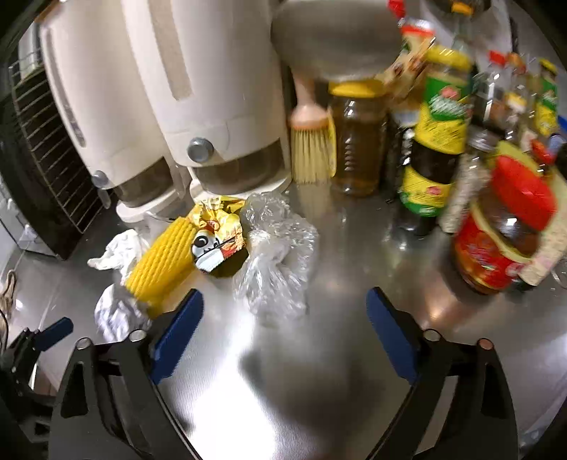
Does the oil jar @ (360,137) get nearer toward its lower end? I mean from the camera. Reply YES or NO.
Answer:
NO
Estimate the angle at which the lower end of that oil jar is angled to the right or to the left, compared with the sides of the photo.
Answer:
2 degrees to the left
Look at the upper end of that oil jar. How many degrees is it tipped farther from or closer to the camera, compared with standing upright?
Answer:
4 degrees farther from the camera
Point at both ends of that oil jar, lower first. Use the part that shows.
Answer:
(356,197) and (359,78)
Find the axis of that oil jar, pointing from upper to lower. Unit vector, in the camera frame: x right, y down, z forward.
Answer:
[0.12, 0.73, 0.67]
